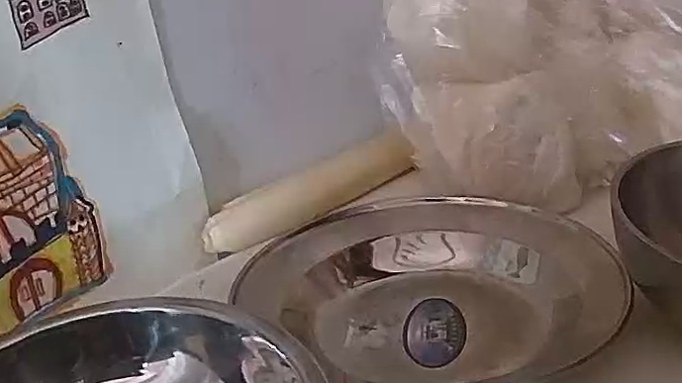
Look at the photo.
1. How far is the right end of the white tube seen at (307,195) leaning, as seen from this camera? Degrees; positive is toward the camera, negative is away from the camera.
-23
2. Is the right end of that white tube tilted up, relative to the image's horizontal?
yep
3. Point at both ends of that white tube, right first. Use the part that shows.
(413,148) and (202,245)
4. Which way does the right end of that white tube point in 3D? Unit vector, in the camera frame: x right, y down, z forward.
x=0.82, y=-0.39, z=0.42
